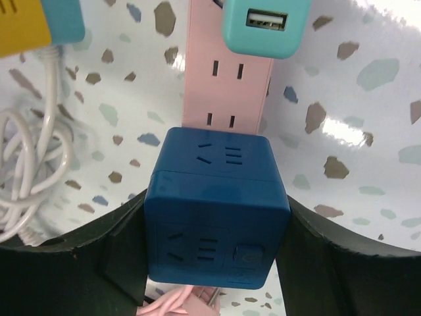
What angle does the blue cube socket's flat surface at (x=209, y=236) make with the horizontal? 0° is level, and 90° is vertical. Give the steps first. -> Normal (right, down, forward): [-0.04, 0.49, -0.87]
Up: [-0.28, 0.49, -0.82]
Result: 14 degrees.
